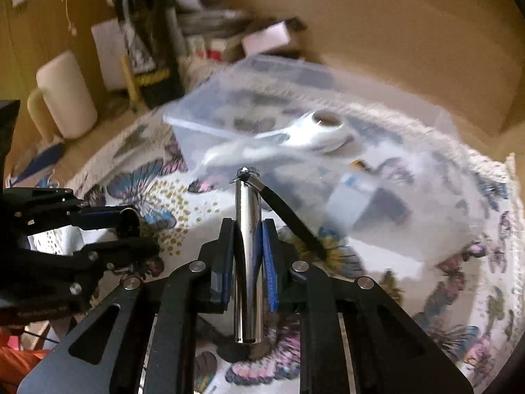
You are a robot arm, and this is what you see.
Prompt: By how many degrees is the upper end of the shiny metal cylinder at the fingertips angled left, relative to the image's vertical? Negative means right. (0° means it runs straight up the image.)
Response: 1

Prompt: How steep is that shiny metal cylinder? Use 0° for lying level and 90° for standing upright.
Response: 11°.

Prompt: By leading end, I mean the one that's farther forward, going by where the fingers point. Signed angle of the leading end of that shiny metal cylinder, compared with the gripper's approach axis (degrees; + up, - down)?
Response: 45

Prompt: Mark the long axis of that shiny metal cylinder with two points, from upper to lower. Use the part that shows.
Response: (247, 179) and (250, 343)

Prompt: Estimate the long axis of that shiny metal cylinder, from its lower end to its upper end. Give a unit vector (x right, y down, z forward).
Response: x=-0.05, y=-0.91, z=0.41

